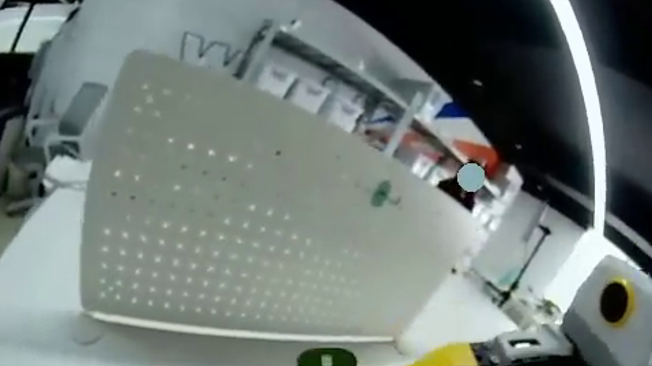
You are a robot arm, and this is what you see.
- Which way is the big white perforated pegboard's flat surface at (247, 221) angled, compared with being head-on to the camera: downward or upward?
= downward
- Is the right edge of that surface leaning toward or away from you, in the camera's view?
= away from me
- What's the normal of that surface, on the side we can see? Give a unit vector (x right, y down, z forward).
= x=0.41, y=0.33, z=-0.85
